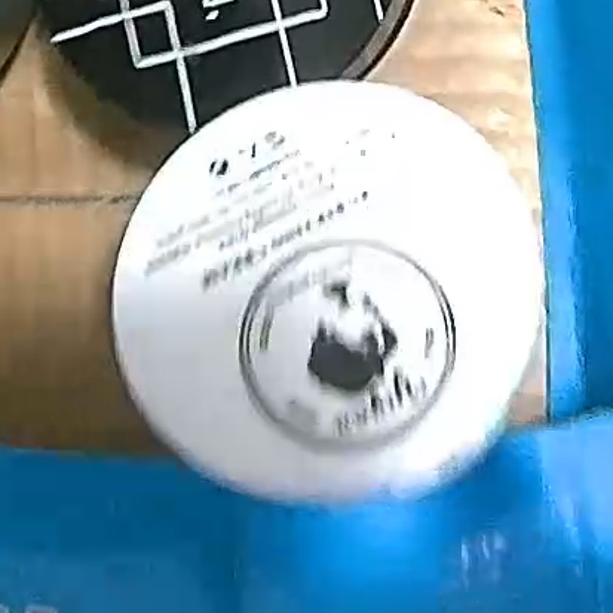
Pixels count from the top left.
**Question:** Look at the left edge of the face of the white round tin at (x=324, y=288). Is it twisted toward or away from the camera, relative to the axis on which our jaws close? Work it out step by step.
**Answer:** Normal (right, down, forward): [-0.15, 0.14, -0.98]
Line between the fingertips: [1.00, 0.00, 0.03]
Result: Away

